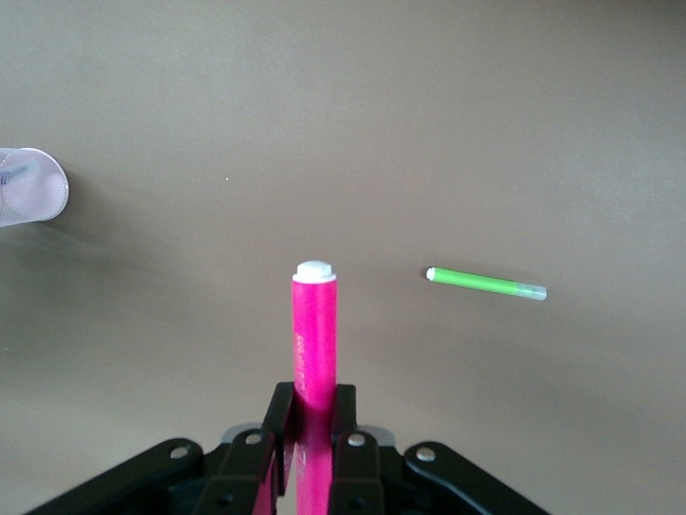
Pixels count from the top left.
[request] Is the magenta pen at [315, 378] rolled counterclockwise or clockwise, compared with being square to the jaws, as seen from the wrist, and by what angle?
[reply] Clockwise by 2 deg.
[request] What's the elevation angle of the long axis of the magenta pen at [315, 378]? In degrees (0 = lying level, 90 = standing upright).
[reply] 7 deg.
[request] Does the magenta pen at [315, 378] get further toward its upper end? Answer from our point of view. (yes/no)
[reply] No.
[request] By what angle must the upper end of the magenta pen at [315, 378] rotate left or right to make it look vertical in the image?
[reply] 0 deg.
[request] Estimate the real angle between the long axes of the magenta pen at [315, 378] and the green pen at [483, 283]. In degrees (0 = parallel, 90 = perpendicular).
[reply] 81 deg.
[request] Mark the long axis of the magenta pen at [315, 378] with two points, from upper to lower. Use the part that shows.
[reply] [315, 261] and [314, 514]
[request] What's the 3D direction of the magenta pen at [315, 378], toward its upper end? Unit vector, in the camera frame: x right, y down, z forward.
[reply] (0.01, -0.99, -0.10)
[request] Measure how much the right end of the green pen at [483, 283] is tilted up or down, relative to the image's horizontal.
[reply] Down by 10 deg.
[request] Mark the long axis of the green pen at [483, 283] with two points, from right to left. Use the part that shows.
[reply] [546, 294] and [426, 272]
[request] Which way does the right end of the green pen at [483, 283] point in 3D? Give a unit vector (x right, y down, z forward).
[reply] (0.98, 0.18, -0.01)
